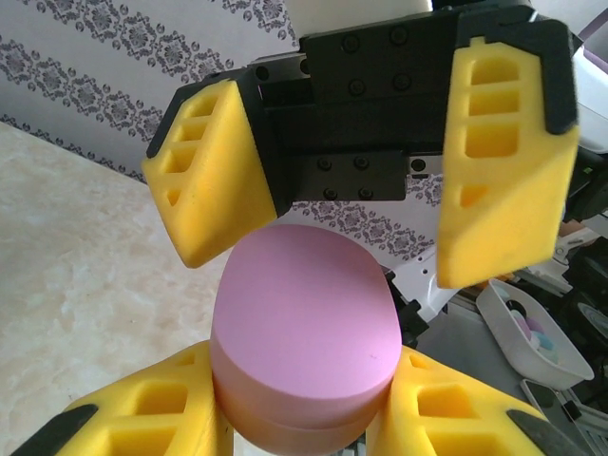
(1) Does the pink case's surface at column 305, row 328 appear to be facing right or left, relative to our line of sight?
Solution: Right
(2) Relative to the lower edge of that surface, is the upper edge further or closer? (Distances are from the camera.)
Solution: Further
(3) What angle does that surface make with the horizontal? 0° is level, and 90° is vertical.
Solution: 18°
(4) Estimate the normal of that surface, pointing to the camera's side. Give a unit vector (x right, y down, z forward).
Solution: [0.17, -0.78, -0.60]
